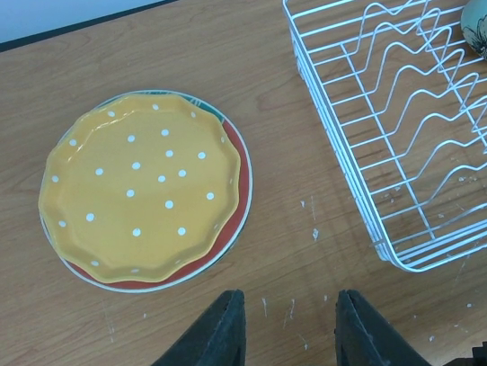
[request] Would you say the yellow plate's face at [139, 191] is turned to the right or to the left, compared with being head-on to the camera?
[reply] Left.
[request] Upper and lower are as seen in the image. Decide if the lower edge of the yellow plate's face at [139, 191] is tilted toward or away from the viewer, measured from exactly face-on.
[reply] Toward.
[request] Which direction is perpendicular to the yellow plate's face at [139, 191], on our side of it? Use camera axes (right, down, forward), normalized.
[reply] (-0.09, -0.28, -0.95)
